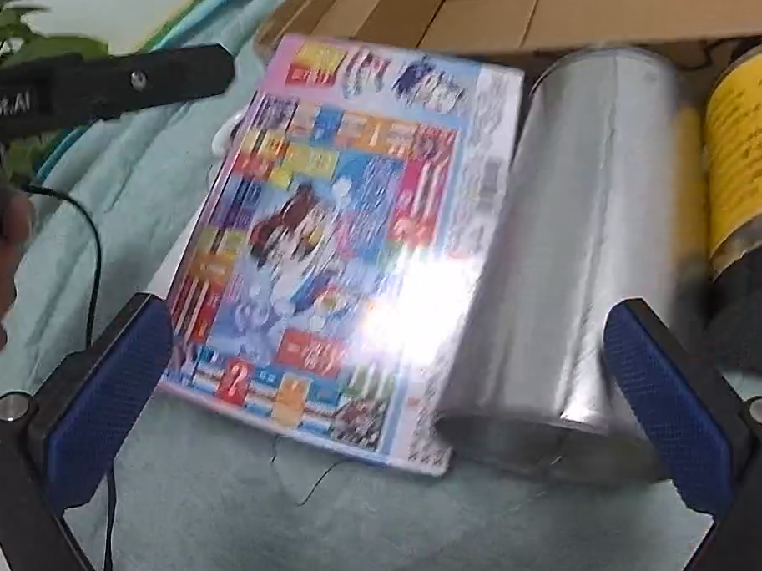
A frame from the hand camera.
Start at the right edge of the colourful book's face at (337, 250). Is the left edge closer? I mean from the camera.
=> No
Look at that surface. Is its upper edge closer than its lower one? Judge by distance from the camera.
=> No
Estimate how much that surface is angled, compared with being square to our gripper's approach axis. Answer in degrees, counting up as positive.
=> 44
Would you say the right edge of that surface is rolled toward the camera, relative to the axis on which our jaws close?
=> Yes
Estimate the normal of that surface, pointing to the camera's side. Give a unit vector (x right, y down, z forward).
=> x=-0.16, y=-0.23, z=-0.96
